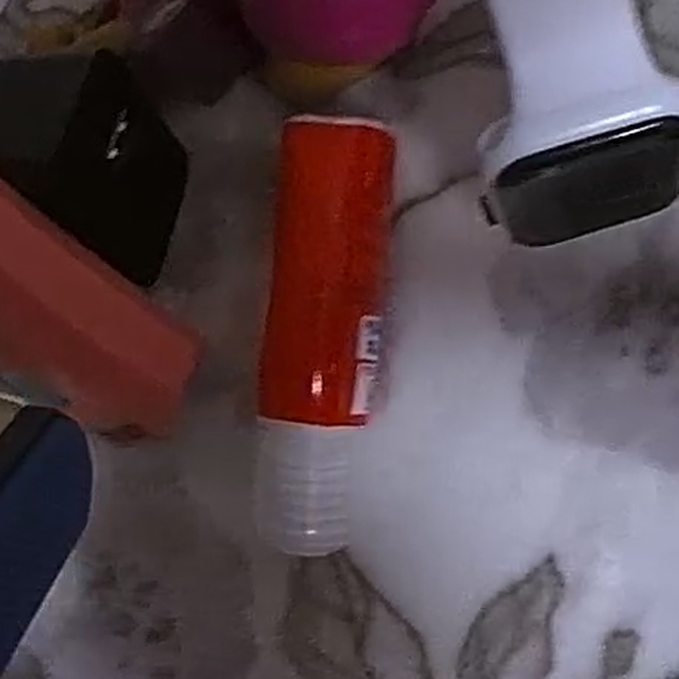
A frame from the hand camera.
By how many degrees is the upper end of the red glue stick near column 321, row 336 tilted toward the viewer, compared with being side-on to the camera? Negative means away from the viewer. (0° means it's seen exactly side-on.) 5
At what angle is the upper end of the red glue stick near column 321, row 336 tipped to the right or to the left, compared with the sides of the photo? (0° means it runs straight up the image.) 5 degrees right
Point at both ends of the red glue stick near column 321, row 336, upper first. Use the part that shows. column 342, row 116 and column 305, row 556
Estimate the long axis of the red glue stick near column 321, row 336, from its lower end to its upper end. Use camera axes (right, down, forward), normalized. x=0.09, y=-0.99, z=-0.09
